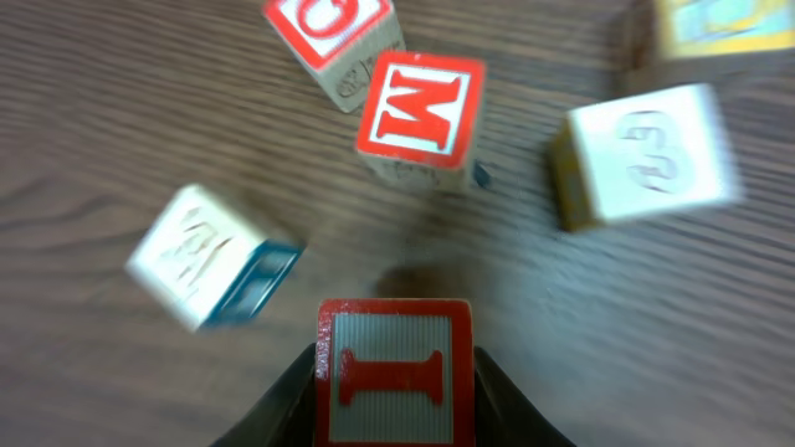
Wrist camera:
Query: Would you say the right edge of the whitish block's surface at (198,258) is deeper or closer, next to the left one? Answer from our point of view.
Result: closer
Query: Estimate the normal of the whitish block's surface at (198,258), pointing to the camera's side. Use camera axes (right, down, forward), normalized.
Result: x=-0.19, y=-0.14, z=-0.97
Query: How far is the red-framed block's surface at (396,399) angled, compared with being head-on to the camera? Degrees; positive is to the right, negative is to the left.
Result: -1
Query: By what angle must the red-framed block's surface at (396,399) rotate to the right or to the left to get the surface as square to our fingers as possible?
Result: turn it right by 2°
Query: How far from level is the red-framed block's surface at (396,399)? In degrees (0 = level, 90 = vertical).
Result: 9°
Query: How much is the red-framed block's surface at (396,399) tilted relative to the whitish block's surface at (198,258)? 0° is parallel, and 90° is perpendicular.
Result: 10°
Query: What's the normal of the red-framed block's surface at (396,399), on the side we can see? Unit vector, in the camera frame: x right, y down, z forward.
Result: x=-0.02, y=-0.17, z=-0.98
